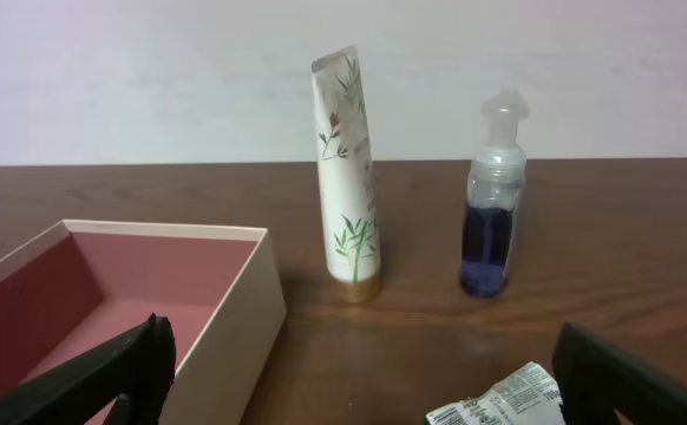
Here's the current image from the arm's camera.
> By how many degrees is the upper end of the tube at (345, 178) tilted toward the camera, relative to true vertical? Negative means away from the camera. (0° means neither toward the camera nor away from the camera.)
-5
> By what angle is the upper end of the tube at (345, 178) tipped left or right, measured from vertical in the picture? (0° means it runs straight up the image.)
5 deg left.
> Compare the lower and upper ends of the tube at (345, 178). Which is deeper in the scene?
Lower.
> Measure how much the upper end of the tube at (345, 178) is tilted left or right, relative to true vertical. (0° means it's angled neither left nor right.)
0 deg.
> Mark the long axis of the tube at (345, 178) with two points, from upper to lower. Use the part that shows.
(334, 48) and (356, 302)
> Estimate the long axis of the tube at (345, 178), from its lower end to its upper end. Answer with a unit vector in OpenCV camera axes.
(-0.08, -0.89, -0.44)
